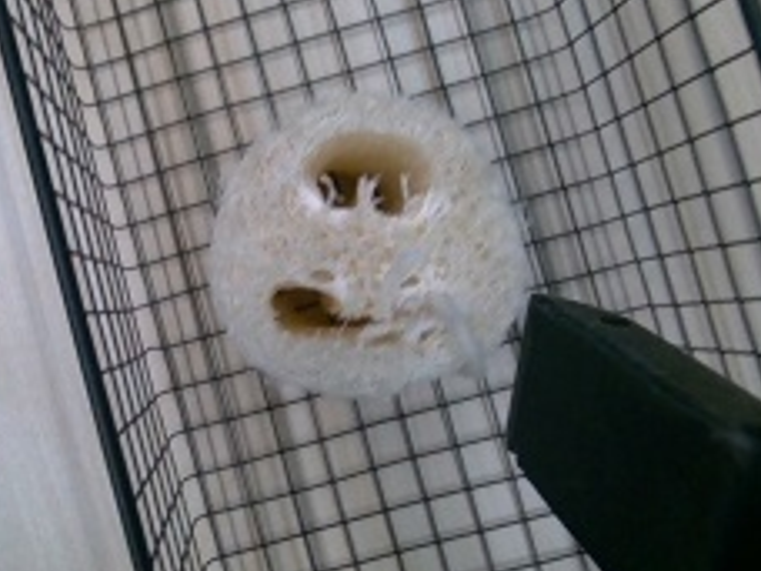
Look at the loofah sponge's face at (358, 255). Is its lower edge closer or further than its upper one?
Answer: Closer
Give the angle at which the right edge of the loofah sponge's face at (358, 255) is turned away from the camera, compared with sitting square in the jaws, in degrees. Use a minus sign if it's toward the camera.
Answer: -16
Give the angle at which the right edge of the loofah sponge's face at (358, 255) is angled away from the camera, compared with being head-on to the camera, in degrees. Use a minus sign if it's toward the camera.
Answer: -2
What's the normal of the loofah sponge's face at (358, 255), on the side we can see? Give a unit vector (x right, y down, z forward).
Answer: x=-0.01, y=-0.11, z=-0.99
